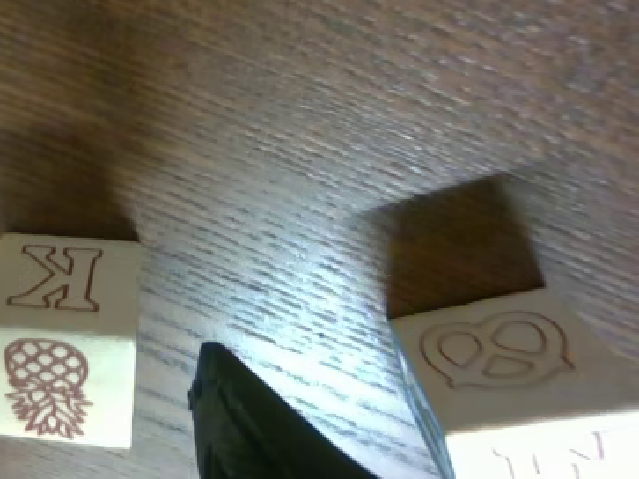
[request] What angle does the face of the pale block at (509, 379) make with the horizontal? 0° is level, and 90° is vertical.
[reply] 88°
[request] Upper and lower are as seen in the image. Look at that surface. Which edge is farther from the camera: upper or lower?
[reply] upper
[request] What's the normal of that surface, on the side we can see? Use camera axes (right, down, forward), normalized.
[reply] [-0.20, -0.82, -0.54]
